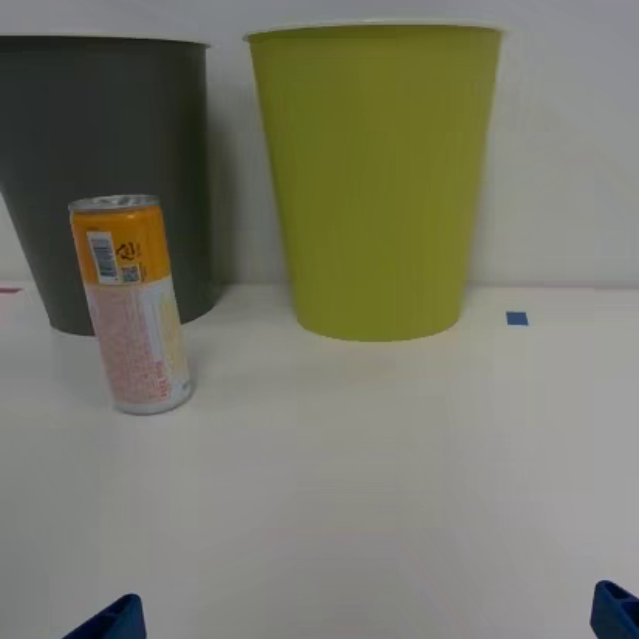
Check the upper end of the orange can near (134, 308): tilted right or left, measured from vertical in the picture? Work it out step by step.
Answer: Ends: upper (114, 195); lower (153, 412)
Result: left
